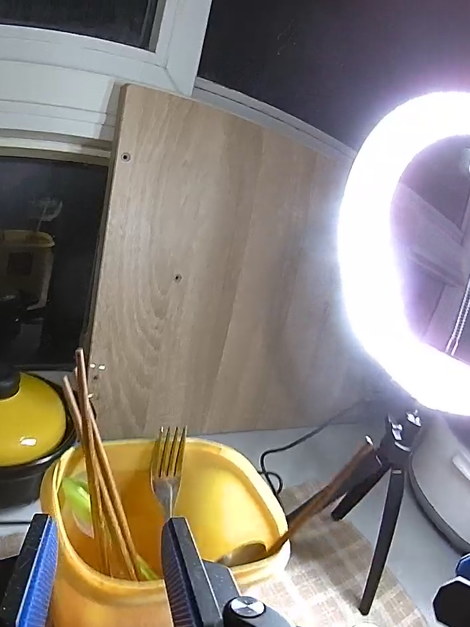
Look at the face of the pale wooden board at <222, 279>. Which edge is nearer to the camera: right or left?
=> Left
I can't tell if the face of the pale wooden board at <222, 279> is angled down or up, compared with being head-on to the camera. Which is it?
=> Down
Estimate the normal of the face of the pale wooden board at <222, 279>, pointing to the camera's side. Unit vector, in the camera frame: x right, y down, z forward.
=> x=0.56, y=0.28, z=-0.78
